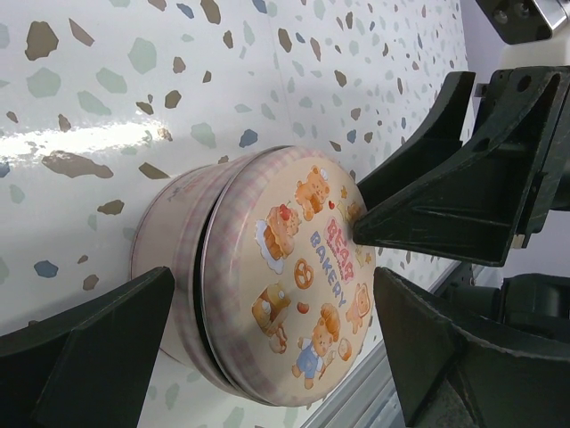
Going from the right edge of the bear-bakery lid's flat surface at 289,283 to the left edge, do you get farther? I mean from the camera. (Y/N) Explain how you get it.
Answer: Normal (right, down, forward): (0.74, -0.08, -0.67)
Result: N
